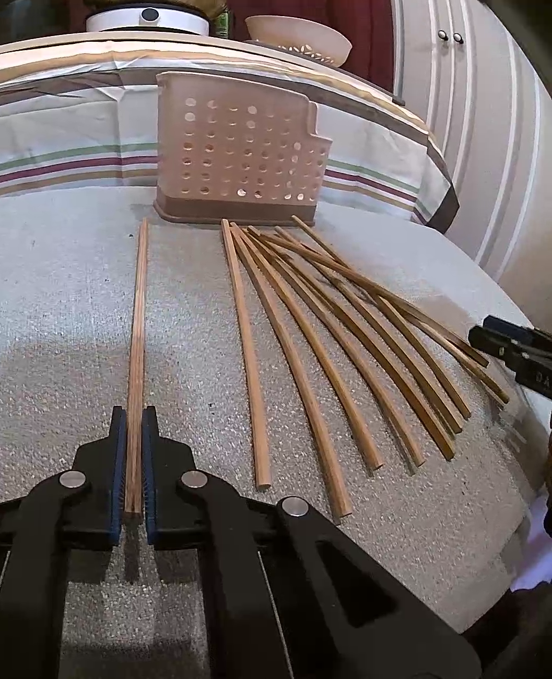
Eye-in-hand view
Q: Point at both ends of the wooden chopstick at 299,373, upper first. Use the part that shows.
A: 234,237 and 344,516
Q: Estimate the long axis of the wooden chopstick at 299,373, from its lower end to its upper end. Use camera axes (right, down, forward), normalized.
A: x=-0.30, y=-0.69, z=0.66
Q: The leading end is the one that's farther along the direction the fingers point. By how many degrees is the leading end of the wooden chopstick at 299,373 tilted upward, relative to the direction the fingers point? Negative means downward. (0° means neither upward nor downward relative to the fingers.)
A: 28
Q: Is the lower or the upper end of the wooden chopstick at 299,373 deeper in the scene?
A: upper
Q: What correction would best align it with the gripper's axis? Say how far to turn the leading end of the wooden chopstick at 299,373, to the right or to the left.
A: turn it 1° left
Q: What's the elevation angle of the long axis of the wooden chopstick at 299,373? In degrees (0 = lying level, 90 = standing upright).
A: 0°
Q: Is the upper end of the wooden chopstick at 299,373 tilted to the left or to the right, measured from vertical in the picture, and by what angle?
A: 22° left
